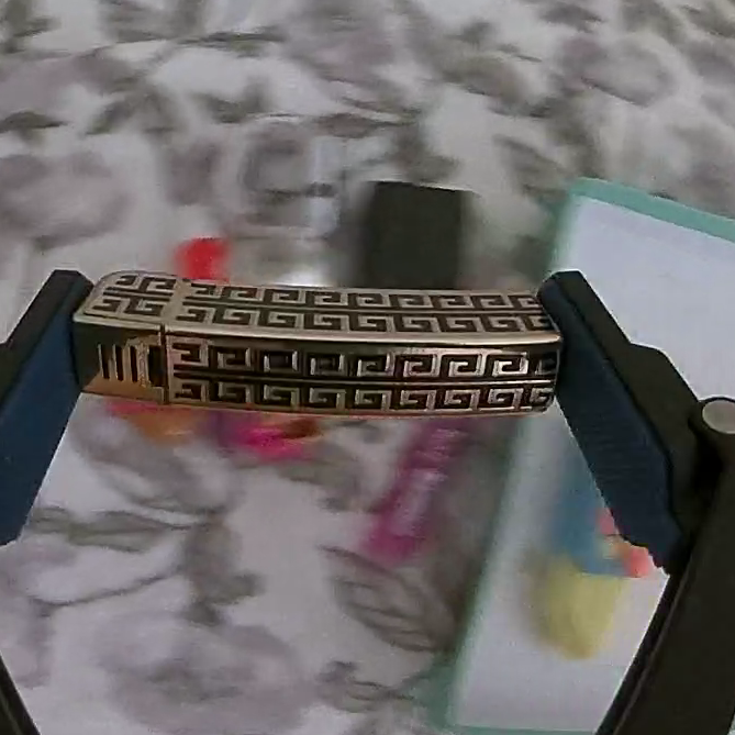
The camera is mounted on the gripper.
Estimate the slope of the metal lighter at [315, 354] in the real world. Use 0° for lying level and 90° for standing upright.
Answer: 5 degrees
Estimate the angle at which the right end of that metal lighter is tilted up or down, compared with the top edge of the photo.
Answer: Down by 3 degrees
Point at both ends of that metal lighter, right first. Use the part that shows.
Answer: [560, 354] and [71, 331]
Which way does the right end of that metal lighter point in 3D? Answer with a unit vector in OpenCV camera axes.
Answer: x=1.00, y=0.03, z=0.08
